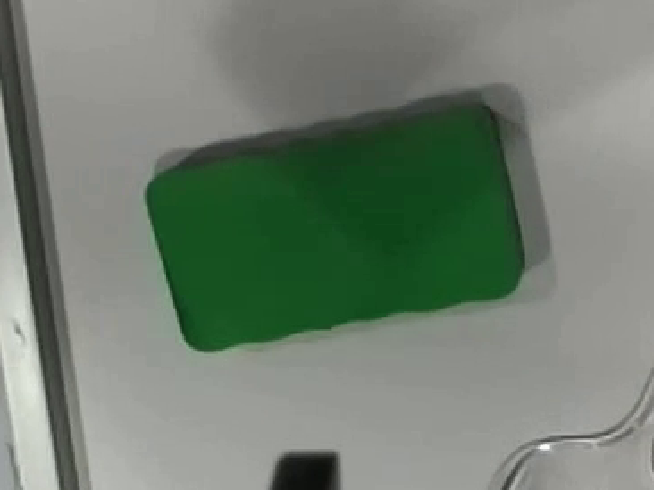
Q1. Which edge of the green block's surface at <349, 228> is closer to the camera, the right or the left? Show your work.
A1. Normal (right, down, forward): [-0.20, 0.20, -0.96]
Result: right

